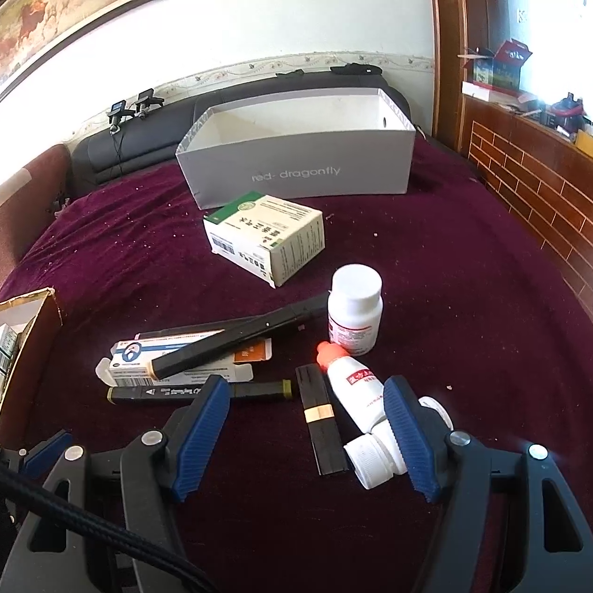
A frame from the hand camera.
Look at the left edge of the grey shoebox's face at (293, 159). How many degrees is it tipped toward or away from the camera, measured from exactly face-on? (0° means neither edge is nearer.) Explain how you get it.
Normal (right, down, forward): [-0.01, 0.84, -0.54]
Result: 1° away
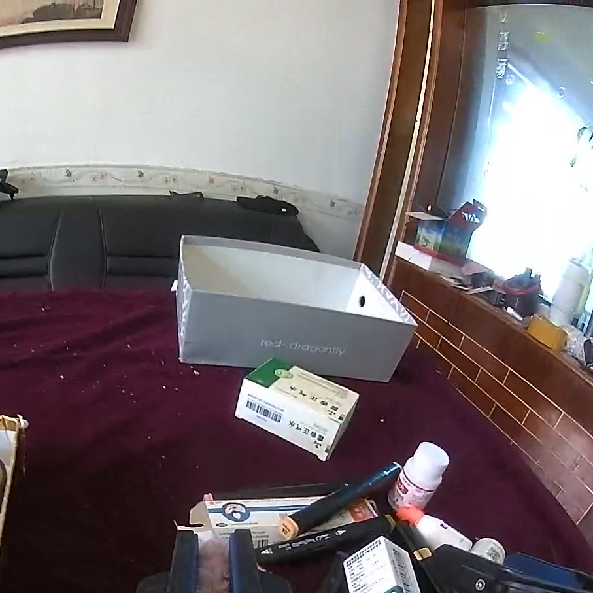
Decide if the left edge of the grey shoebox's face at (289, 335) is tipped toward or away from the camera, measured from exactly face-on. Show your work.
Normal (right, down, forward): [0.24, 0.48, -0.84]
Result: Toward
